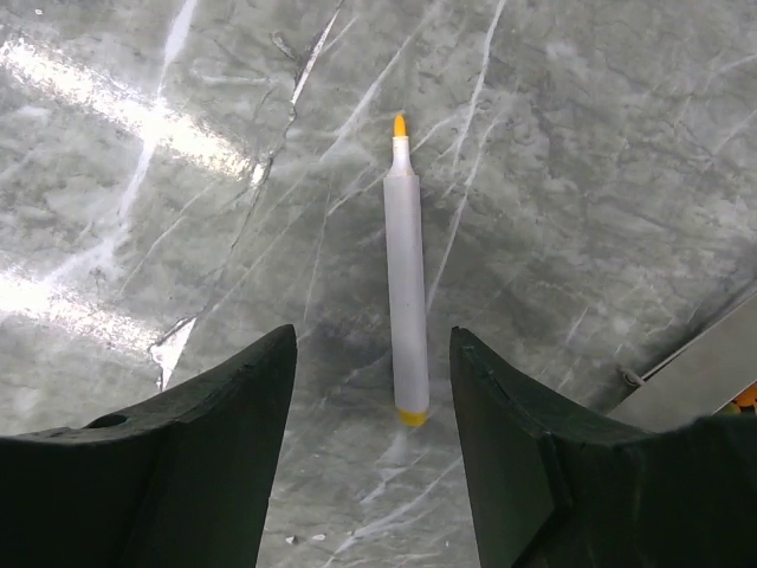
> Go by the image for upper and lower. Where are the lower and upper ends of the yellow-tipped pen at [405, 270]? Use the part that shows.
[412, 425] and [397, 113]
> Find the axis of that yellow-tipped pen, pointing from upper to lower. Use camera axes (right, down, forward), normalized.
x=0.06, y=0.98, z=0.20
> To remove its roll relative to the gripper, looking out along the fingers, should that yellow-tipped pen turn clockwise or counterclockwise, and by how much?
Turn it CW by 4°
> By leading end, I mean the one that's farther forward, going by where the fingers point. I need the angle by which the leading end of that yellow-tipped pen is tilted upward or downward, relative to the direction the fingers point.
Up by 51°
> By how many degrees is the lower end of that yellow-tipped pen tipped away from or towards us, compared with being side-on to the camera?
Away by 11°
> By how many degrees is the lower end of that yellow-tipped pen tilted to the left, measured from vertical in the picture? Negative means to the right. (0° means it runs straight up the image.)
-3
